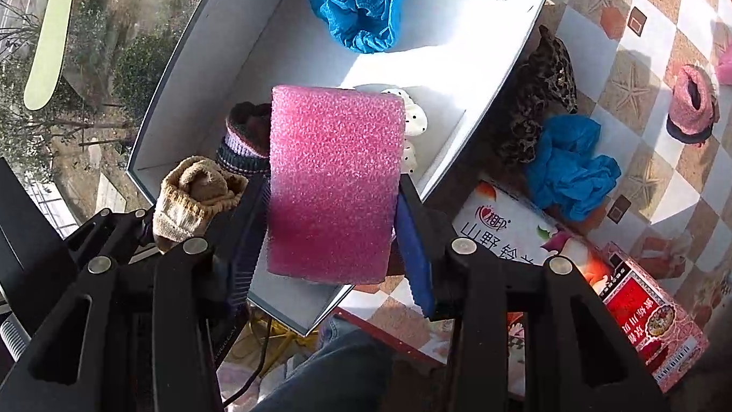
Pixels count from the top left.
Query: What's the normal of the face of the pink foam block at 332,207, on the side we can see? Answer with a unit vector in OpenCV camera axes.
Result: x=0.05, y=0.35, z=-0.94
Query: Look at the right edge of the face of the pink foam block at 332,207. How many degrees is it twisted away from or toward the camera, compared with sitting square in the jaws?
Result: Toward by 3°
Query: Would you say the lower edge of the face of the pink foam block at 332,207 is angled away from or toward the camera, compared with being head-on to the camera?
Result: Away
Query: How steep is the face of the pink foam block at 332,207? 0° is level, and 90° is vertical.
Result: 14°
